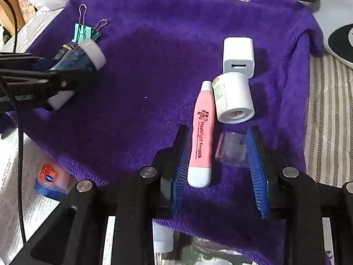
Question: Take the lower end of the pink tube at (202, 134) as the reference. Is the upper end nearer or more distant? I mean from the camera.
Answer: more distant

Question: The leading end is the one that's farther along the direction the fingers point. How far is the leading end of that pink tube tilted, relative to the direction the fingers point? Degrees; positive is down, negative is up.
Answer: -39

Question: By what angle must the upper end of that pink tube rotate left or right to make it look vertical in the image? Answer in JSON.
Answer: {"turn": "left", "degrees": 4}

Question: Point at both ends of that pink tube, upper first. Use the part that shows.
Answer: (207, 80) and (199, 188)

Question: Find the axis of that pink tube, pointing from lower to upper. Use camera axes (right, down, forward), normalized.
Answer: [0.13, -0.93, 0.35]

